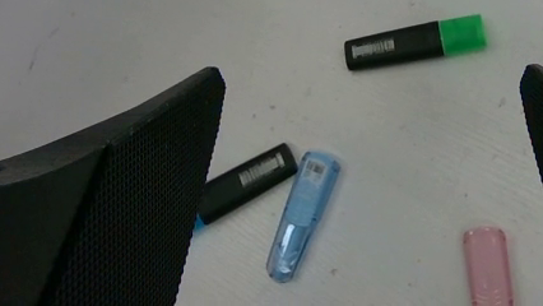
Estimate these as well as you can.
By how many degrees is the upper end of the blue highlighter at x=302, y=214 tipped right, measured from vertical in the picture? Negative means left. 21
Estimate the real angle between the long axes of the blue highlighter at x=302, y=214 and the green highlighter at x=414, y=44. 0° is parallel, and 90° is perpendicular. 62 degrees
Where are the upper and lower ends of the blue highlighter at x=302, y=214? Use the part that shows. x=325, y=153 and x=276, y=281
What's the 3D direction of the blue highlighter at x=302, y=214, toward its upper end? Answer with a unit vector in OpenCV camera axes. [0.37, -0.93, -0.04]
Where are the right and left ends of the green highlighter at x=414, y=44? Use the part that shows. x=484, y=31 and x=345, y=57
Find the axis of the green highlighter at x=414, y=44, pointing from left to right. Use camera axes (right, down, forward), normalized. [0.92, -0.12, -0.38]
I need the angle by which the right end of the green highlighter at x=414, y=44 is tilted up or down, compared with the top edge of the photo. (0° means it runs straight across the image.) Up by 11 degrees
